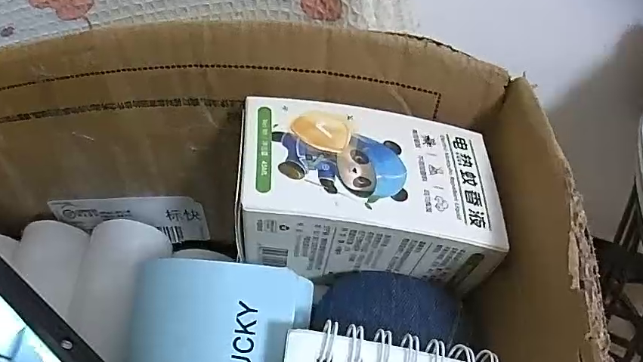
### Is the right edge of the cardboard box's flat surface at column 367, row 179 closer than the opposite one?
No.

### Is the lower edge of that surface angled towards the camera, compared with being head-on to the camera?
Yes.

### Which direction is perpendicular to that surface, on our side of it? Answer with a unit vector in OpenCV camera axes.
x=0.11, y=-0.59, z=-0.80

